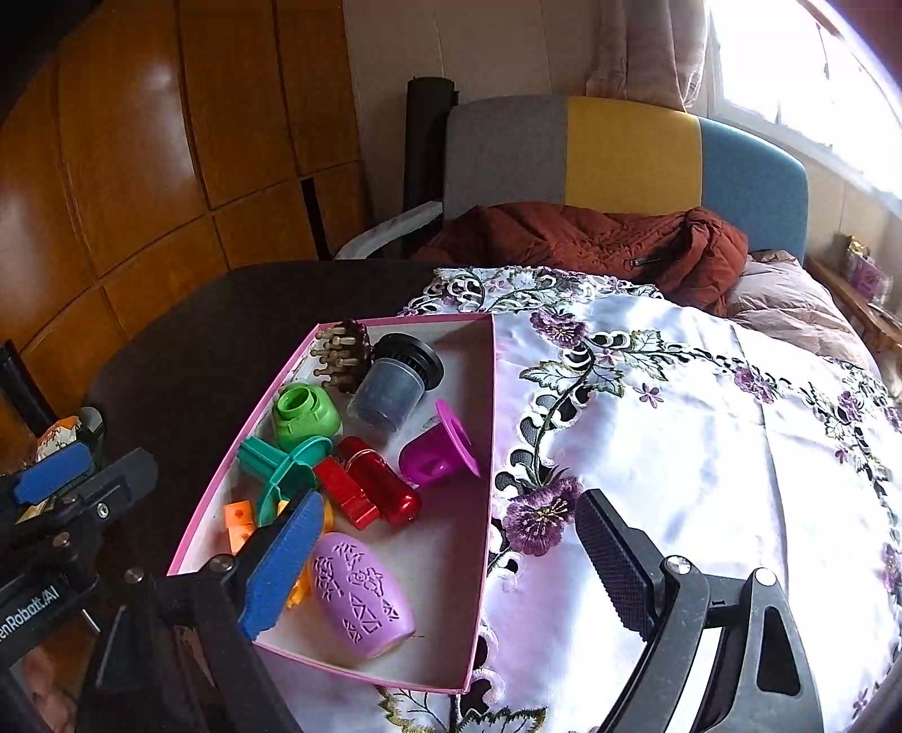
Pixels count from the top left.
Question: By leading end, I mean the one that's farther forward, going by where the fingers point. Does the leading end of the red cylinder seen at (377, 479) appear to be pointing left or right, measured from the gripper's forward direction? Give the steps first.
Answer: Ends: upper (343, 439); lower (413, 519)
Axis, lower to upper (right, down, forward): [-0.68, -0.49, 0.55]
Fingers: [-0.01, -0.18, 0.98]
Result: left

